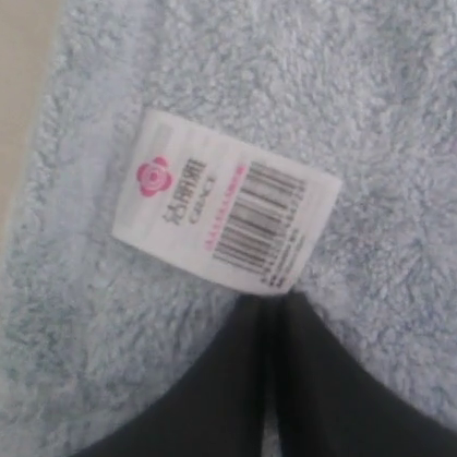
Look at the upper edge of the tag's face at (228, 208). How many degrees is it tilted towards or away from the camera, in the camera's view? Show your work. Normal (right, down, forward): (0.02, -0.01, -1.00)
Result: 2° away
